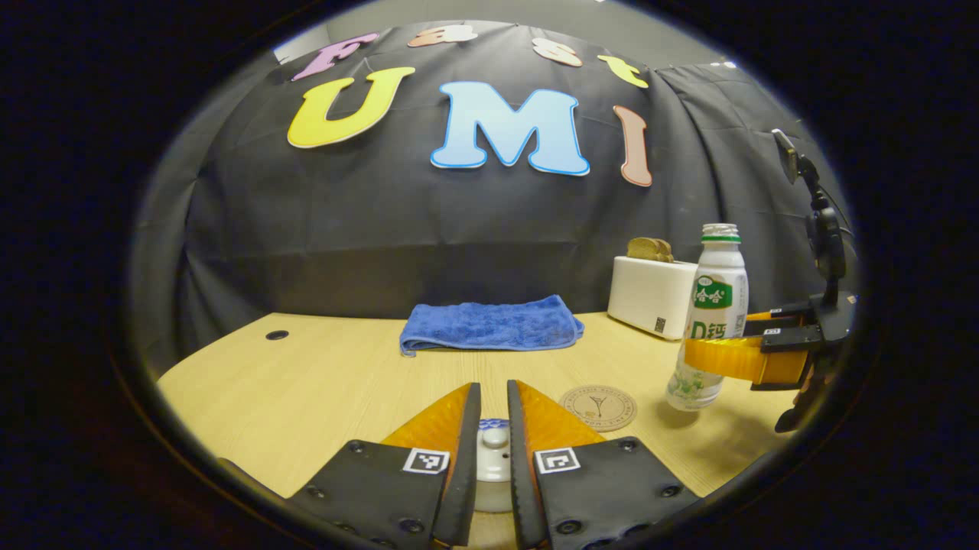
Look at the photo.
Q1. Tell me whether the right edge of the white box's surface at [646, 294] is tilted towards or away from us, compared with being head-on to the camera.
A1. Towards us.

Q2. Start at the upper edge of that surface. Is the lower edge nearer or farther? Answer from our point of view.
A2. Farther.

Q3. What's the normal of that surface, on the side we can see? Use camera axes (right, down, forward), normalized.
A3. x=-0.96, y=0.09, z=-0.27

